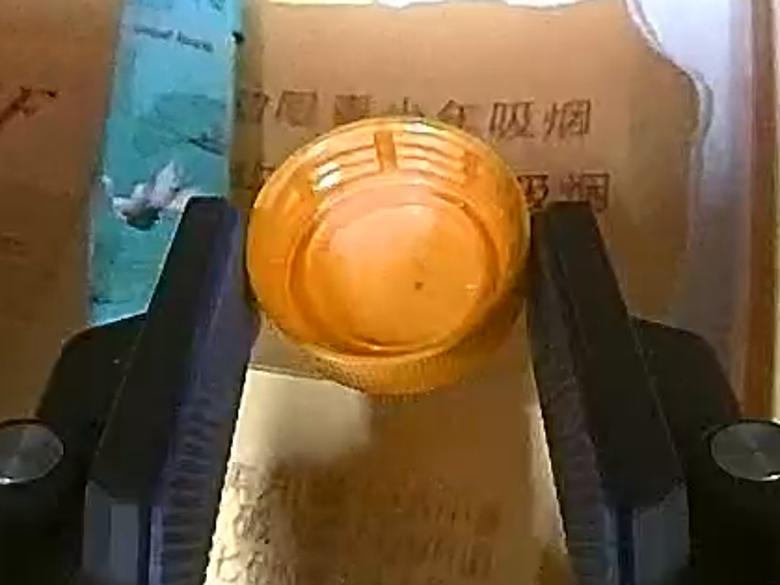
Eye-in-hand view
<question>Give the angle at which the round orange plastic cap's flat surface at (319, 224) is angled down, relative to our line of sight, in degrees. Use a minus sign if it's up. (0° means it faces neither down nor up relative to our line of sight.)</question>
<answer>-18</answer>
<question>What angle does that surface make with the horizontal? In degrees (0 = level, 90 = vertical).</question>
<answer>11°</answer>
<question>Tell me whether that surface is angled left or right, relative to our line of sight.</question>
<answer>left</answer>
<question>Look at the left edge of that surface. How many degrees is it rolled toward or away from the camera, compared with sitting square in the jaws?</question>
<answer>away from the camera by 5°</answer>
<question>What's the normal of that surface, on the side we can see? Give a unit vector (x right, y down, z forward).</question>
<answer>[-0.10, -0.25, -0.96]</answer>
